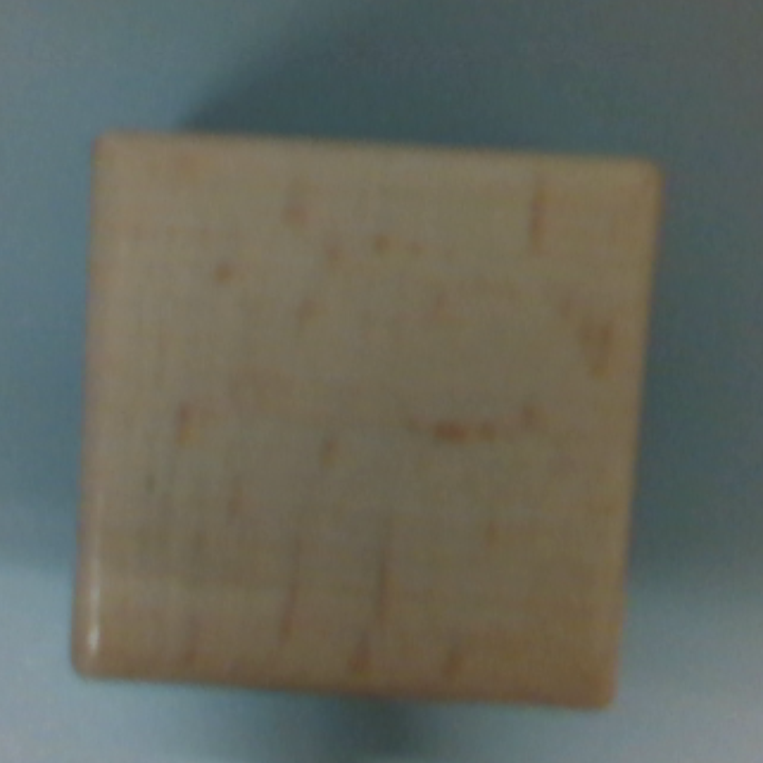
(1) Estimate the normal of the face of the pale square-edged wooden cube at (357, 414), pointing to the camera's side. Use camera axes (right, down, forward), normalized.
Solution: x=0.04, y=0.12, z=-0.99
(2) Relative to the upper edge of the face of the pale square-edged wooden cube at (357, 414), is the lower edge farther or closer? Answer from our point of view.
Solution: Farther.
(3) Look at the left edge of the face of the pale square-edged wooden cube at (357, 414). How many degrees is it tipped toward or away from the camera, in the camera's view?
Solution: 1° toward the camera.
